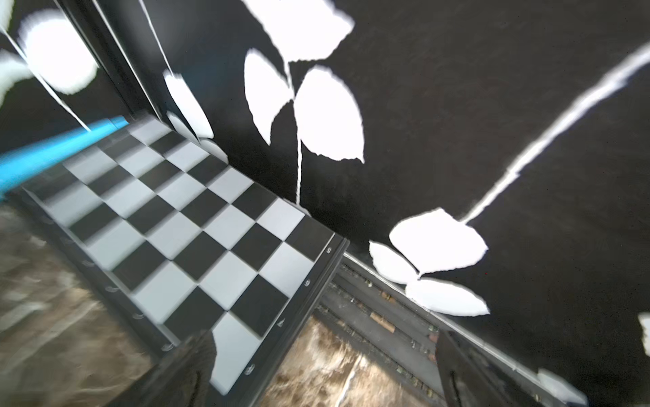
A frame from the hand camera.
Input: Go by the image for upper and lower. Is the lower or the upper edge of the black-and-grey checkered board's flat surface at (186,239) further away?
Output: The upper edge.
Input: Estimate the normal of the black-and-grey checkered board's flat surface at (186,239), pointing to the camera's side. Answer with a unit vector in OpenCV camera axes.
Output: [0.07, -0.59, -0.80]
